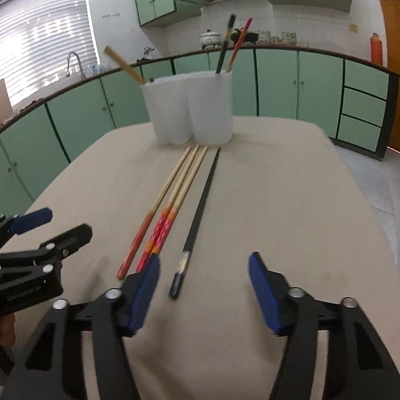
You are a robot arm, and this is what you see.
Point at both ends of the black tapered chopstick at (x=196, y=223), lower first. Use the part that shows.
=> (x=172, y=298) and (x=219, y=147)
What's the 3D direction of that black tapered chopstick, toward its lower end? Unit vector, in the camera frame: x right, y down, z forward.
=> (-0.22, 0.65, -0.73)
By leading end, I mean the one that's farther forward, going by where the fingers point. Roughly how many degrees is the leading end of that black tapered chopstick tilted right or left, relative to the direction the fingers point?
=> 13 deg right
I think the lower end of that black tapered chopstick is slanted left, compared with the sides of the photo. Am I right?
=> yes
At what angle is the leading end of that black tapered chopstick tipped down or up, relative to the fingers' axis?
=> 29 deg up
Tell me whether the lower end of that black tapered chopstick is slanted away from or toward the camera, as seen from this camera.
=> toward
